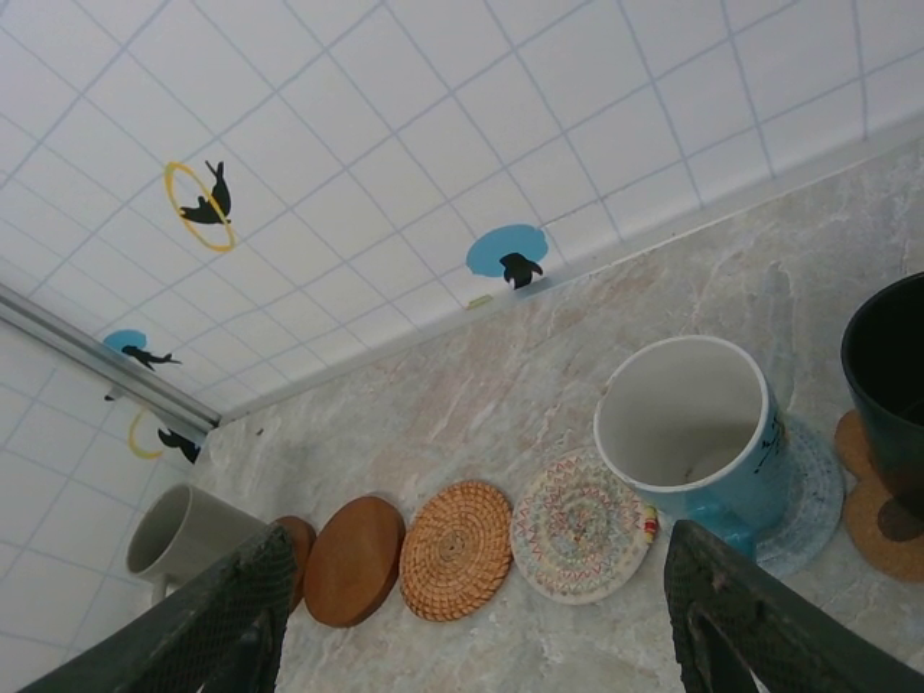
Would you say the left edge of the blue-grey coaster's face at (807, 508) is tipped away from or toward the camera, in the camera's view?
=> away from the camera
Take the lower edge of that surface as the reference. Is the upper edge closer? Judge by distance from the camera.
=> no
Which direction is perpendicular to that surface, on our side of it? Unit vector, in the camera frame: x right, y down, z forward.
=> [-0.59, -0.56, -0.58]
